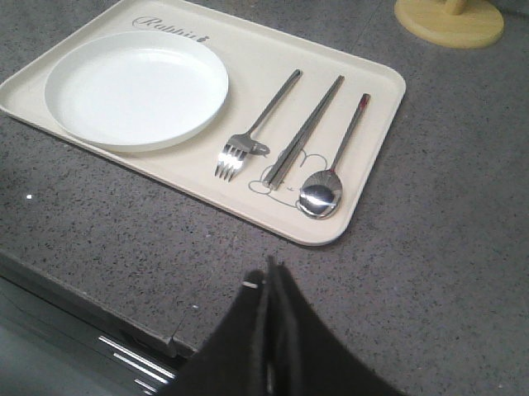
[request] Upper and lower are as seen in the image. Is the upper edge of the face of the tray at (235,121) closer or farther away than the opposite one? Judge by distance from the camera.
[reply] Farther away
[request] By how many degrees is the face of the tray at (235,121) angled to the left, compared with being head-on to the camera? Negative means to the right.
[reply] -2
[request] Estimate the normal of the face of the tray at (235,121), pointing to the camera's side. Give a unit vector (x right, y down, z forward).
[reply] (0.07, -0.59, -0.81)
